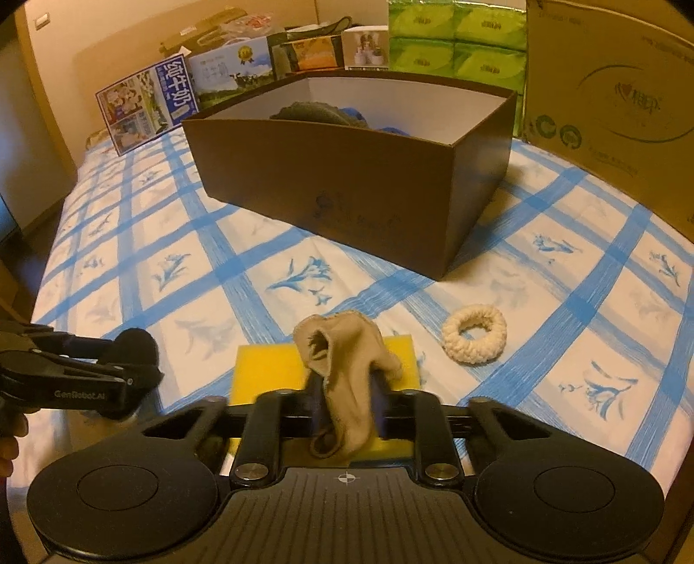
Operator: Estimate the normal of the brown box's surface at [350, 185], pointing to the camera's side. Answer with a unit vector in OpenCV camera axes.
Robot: x=-0.58, y=0.63, z=-0.52
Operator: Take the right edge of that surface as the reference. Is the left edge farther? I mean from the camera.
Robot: yep
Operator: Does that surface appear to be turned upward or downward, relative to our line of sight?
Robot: downward
